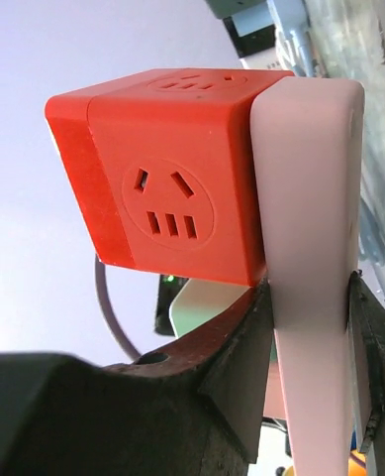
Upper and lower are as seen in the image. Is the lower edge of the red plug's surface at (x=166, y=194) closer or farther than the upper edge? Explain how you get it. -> Normal (right, down, forward): [-0.49, 0.55, -0.68]
Result: farther
